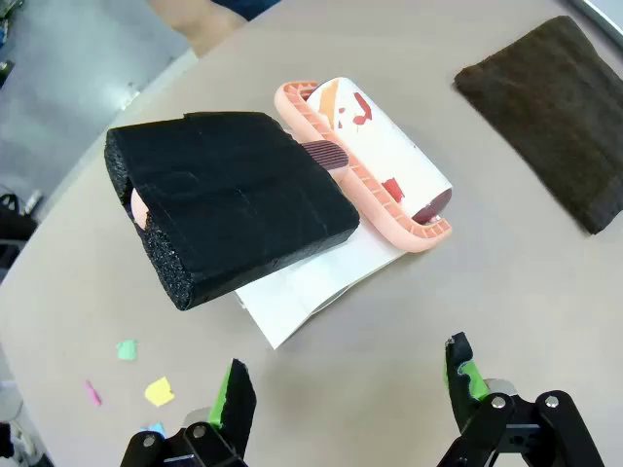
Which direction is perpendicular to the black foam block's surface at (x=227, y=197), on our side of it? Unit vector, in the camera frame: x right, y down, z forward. x=0.46, y=-0.56, z=-0.69
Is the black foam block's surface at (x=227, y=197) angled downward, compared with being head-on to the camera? No
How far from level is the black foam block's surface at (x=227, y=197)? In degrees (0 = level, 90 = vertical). 46 deg
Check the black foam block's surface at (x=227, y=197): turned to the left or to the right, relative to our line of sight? To the right
